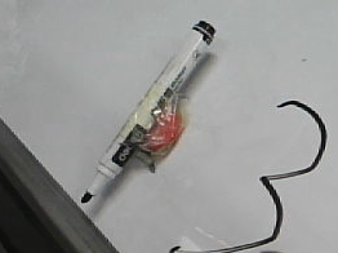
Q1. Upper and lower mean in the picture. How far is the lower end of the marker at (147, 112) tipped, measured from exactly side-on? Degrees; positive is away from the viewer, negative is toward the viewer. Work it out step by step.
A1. Ends: lower (82, 203); upper (210, 25)
Axis, upper to lower (right, down, forward): (-0.57, 0.81, -0.12)
Result: -7

